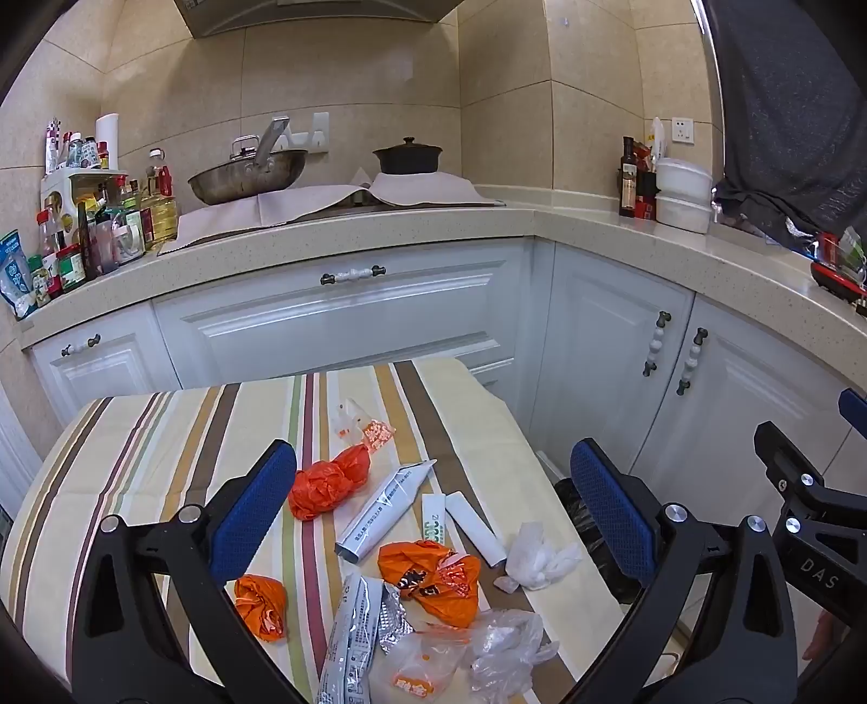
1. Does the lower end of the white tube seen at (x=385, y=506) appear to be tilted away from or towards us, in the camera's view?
towards us
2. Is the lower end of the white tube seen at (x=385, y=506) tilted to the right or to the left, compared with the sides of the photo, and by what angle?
to the left by 38 deg
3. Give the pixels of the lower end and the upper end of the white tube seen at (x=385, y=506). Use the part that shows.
(x=344, y=558) and (x=426, y=453)
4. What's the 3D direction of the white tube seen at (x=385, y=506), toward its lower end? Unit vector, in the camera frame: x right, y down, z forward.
[-0.44, 0.40, -0.80]
